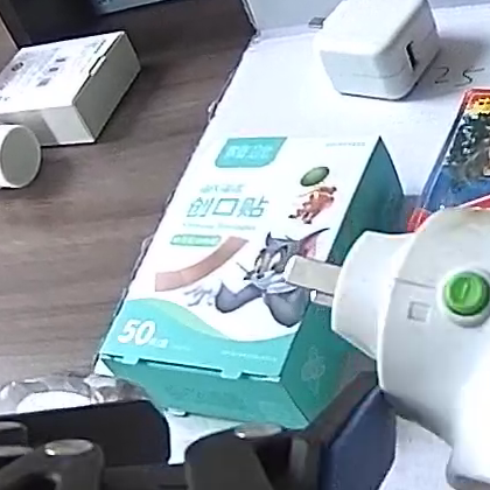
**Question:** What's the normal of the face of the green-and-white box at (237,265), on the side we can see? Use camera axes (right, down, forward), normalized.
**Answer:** x=-0.39, y=-0.65, z=-0.65

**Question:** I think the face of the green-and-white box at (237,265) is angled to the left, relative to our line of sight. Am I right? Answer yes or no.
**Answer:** yes

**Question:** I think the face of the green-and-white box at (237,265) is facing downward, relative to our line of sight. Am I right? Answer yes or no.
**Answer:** no

